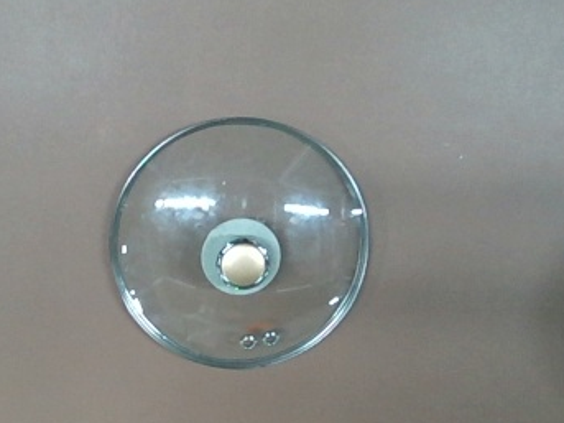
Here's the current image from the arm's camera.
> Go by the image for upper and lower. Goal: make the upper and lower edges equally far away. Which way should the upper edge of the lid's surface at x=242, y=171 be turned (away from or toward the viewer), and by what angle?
Turn it 6° away from the viewer
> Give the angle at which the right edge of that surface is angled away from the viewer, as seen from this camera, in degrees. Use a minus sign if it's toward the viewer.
4
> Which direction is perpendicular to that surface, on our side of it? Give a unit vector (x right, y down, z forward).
(0.13, 0.16, -0.98)
